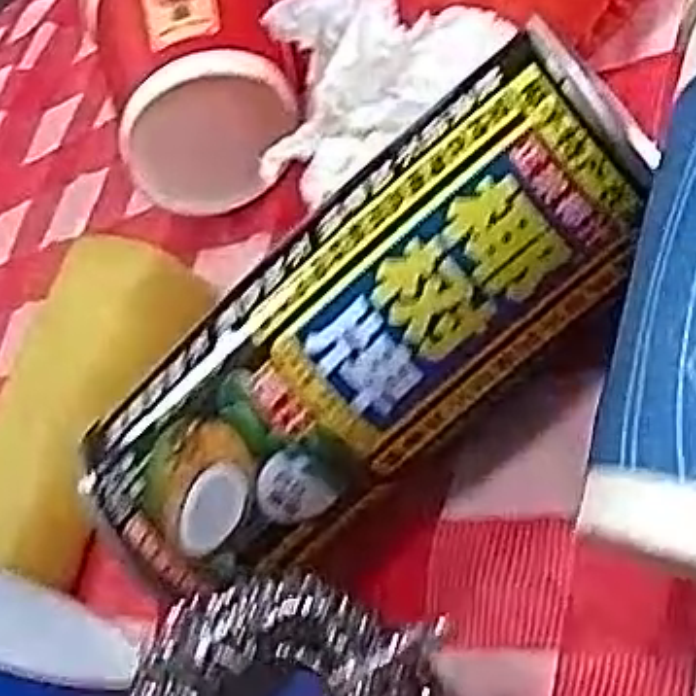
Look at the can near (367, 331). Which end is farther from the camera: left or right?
left
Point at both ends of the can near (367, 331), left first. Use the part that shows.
(124, 566) and (623, 107)
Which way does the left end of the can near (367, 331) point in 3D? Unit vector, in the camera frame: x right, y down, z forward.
(-0.70, 0.63, 0.33)
